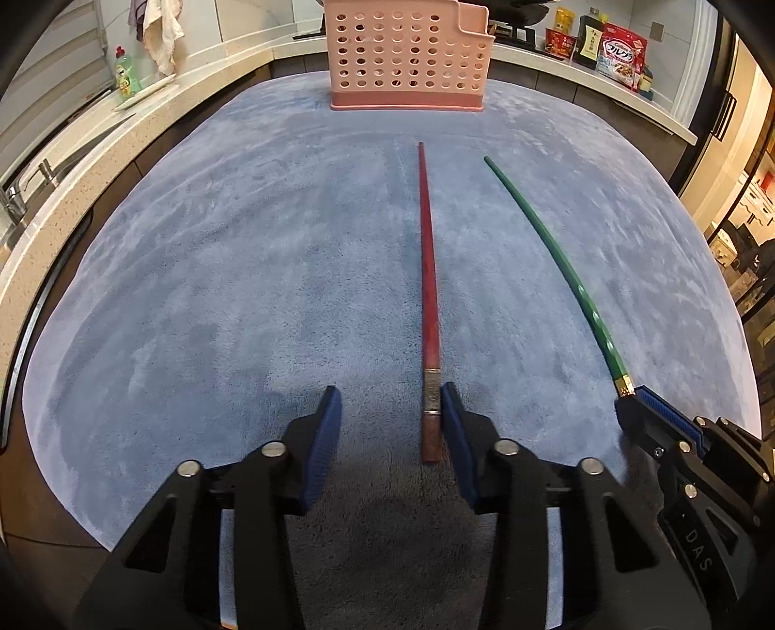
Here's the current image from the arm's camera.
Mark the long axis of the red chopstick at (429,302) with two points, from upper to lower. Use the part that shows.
(420,142) and (430,463)
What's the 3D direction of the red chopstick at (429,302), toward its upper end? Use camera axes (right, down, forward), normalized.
x=0.05, y=-0.86, z=0.51
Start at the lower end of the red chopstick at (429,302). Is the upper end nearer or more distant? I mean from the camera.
more distant
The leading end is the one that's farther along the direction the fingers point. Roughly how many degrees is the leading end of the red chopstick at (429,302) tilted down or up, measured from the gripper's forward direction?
44 deg up
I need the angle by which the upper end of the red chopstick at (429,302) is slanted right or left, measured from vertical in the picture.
2 deg left
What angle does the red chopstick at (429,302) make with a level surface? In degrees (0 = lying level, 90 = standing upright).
0 deg
